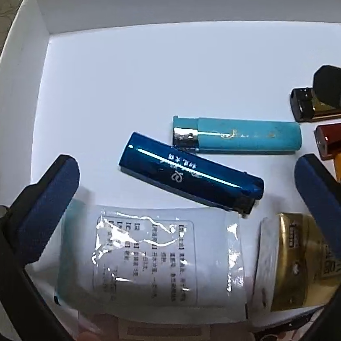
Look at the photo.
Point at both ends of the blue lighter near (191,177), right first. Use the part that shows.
(261,199) and (124,149)
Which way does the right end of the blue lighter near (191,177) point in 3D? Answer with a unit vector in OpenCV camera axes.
[0.93, 0.36, -0.06]
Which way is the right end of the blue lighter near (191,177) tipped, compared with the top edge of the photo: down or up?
Down
